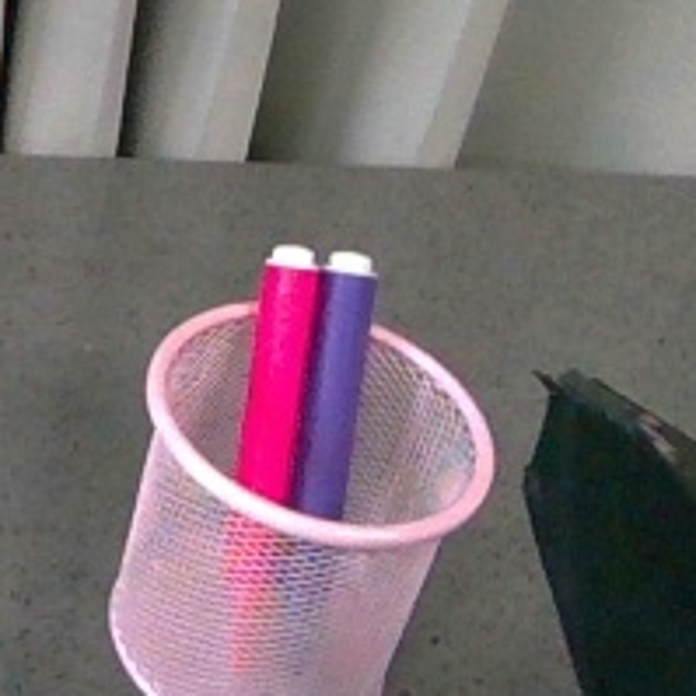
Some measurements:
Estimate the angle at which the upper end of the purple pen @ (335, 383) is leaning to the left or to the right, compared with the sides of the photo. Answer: Right by 8°.
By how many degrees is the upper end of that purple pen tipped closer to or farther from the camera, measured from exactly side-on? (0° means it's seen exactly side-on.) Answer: Closer by 8°.
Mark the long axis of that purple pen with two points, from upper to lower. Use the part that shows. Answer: (353, 252) and (317, 516)
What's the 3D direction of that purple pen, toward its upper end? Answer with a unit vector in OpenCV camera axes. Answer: (0.15, -0.98, -0.11)
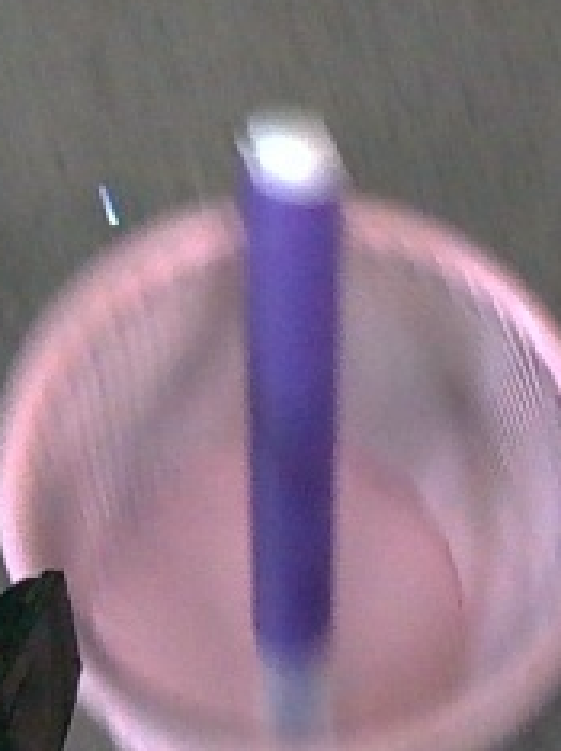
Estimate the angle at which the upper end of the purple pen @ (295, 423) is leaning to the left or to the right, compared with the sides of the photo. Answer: Right by 1°.
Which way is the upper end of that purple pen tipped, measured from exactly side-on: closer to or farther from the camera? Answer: Closer.
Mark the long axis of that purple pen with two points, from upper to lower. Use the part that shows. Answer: (302, 113) and (290, 740)
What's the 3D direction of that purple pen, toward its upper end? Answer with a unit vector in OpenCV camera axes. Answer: (0.01, -0.82, -0.58)
